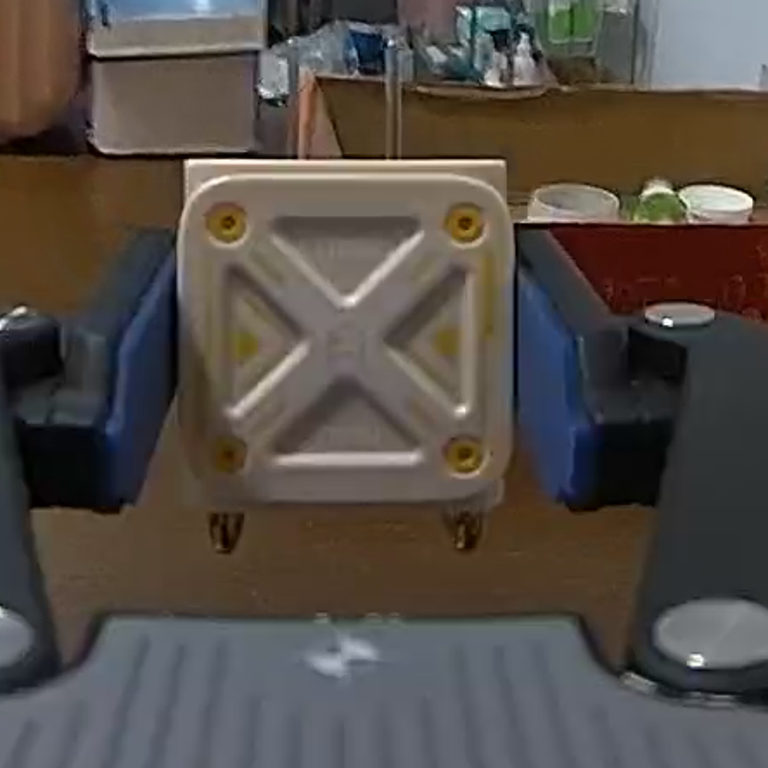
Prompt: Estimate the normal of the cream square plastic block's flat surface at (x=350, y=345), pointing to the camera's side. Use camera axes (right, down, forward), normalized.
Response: [0.09, 0.15, -0.98]

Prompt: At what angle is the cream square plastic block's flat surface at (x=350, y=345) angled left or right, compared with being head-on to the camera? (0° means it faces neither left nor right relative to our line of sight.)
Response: 4 degrees right

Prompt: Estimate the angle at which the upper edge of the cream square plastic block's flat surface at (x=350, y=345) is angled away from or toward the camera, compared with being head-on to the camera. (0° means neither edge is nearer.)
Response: 7 degrees toward

